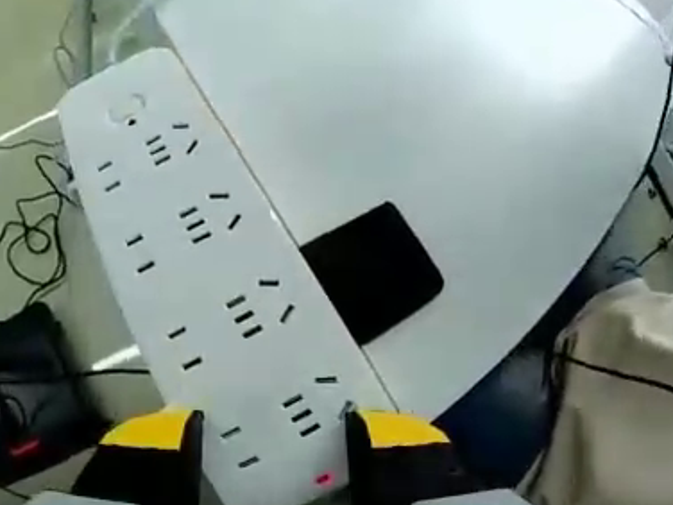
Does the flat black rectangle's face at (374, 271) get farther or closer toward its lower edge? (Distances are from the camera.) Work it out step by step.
Normal (right, down, forward): x=0.24, y=-0.35, z=-0.90
Result: closer

